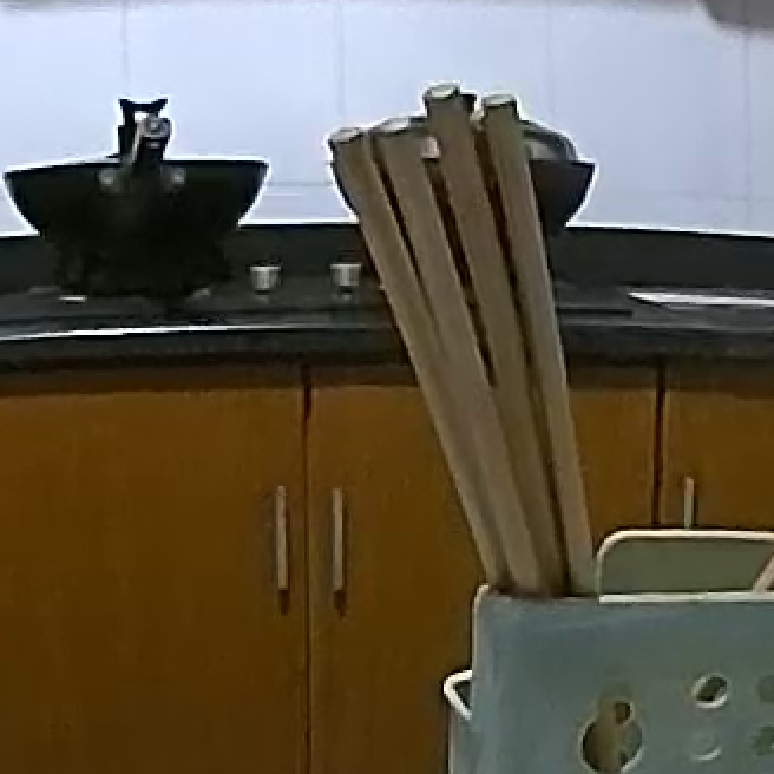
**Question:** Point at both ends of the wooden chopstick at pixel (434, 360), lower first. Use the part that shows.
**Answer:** (520, 593) and (343, 130)

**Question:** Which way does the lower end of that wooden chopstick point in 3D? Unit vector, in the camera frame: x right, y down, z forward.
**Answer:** x=0.33, y=0.83, z=0.44

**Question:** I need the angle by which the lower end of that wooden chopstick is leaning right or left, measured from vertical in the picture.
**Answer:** 21° right

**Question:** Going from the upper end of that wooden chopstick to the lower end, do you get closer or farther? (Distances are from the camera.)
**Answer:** farther

